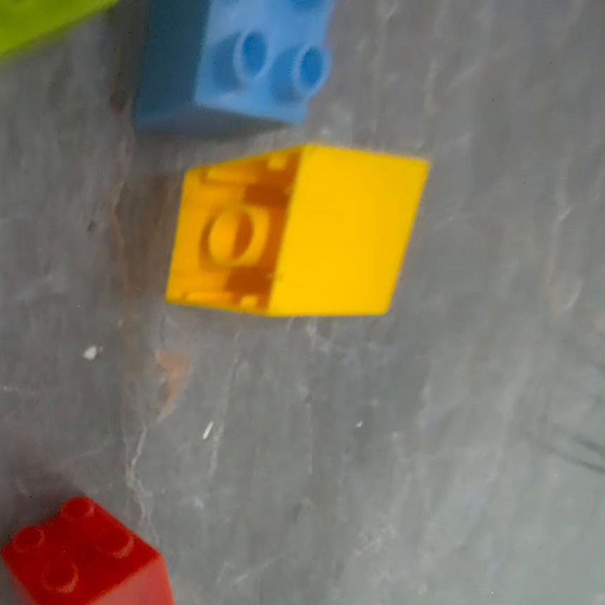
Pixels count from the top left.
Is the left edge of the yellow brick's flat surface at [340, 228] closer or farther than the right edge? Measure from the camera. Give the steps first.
Normal (right, down, forward): [0.81, 0.14, -0.58]
Result: closer

